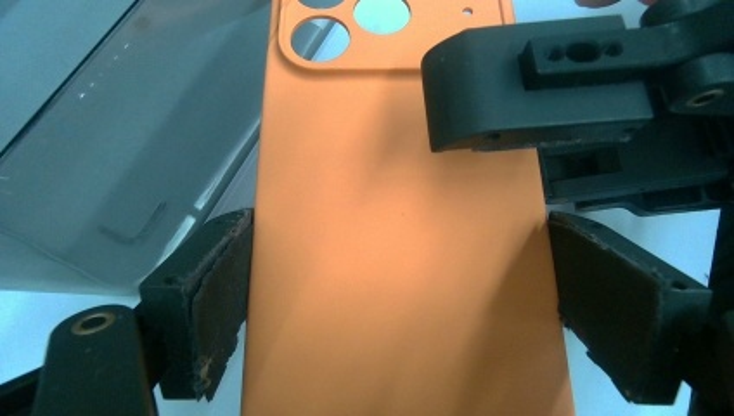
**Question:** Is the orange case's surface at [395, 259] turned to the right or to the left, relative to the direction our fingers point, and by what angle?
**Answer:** 0 degrees

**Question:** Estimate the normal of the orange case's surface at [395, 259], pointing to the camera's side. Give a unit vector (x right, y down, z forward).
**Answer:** [-0.01, -0.21, -0.98]

